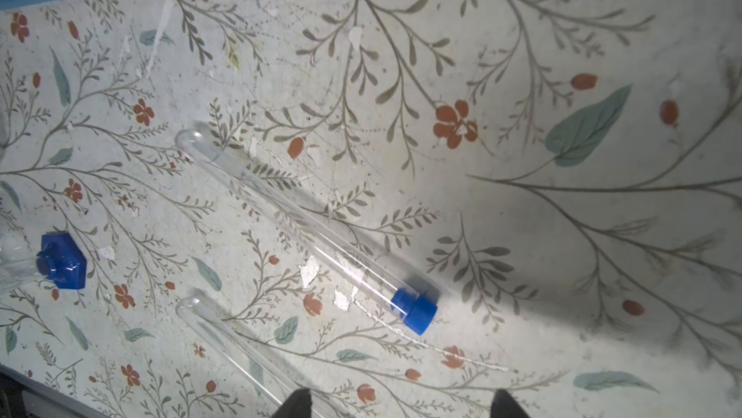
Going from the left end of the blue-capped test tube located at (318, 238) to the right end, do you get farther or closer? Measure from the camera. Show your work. Ends: right (430, 323); left (180, 132)
Axis, left to right (right, down, forward): (0.80, 0.54, -0.26)
Result: Closer.
